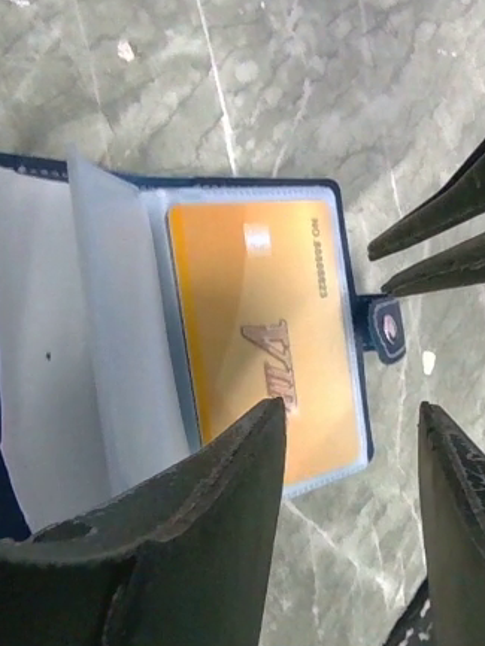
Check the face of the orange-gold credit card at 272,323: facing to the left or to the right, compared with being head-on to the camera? right
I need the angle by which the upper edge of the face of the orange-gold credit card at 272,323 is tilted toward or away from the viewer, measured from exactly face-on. 1 degree away
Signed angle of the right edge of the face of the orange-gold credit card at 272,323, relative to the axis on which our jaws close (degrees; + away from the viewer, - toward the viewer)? 41
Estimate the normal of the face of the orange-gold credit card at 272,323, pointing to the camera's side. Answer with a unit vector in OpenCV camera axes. (0.48, -0.02, -0.88)
